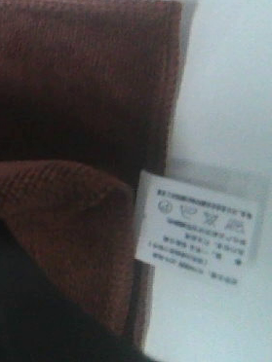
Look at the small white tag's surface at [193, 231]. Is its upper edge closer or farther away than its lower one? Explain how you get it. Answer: Normal (right, down, forward): (-0.19, 0.14, -0.97)
Result: Closer.
